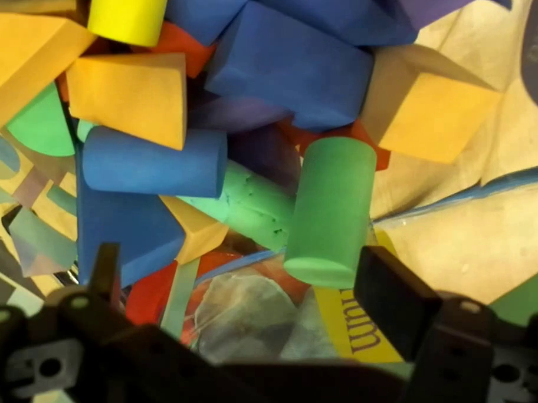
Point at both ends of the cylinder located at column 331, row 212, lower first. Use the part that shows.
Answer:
column 319, row 286 and column 343, row 137
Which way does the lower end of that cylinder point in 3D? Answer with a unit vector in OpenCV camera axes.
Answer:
x=-0.18, y=0.87, z=-0.45
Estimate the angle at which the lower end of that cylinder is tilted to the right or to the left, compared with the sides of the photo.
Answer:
9° to the left
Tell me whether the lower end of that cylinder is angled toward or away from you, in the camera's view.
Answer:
toward me
